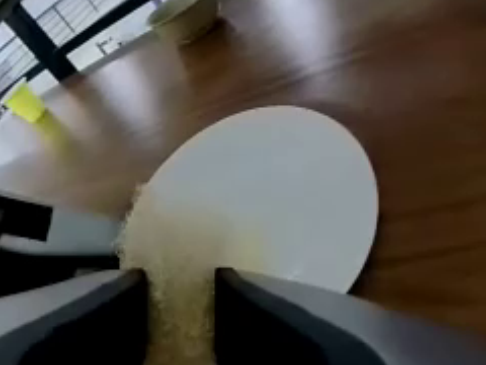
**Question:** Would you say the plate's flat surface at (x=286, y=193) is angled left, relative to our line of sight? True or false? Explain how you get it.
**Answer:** Normal (right, down, forward): x=-0.41, y=-0.56, z=-0.72
Result: true

